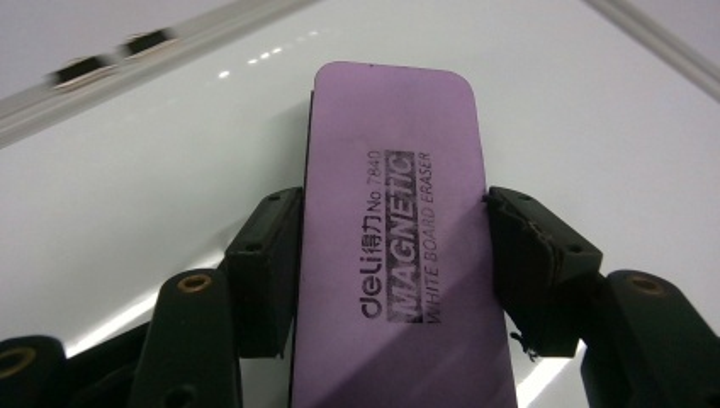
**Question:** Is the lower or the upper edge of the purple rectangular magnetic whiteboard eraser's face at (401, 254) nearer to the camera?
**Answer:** lower

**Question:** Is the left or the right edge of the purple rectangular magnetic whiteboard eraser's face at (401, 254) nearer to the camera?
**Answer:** left

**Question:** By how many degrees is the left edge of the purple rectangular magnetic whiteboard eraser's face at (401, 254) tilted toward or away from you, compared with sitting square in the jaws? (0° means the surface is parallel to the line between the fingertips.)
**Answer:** 7 deg toward

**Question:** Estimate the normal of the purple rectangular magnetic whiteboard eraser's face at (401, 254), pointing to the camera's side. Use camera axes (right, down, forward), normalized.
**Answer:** (0.11, -0.41, -0.90)

